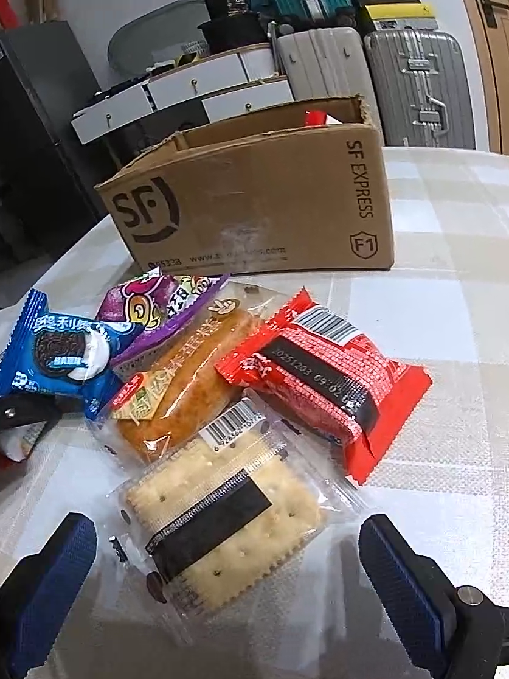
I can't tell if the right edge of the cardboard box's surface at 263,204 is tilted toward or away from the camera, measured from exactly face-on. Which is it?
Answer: Toward
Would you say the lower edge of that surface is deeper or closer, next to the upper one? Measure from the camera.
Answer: Deeper
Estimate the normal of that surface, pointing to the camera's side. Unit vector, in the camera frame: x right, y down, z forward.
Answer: (-0.26, 0.70, -0.67)
